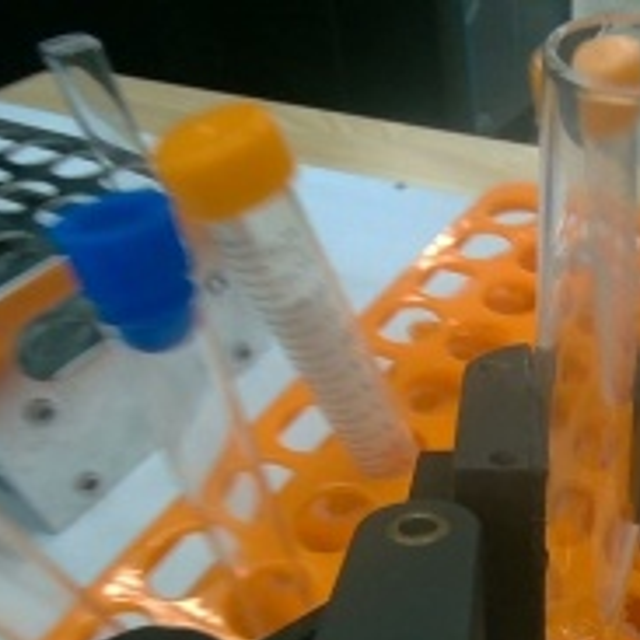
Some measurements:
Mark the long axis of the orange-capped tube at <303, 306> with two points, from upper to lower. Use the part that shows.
<197, 114> and <396, 475>

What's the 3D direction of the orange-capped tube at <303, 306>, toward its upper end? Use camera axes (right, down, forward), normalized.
x=-0.37, y=-0.72, z=-0.59

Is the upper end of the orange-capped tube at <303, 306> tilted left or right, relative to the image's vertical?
left

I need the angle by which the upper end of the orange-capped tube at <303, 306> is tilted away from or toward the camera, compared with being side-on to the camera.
toward the camera by 37 degrees

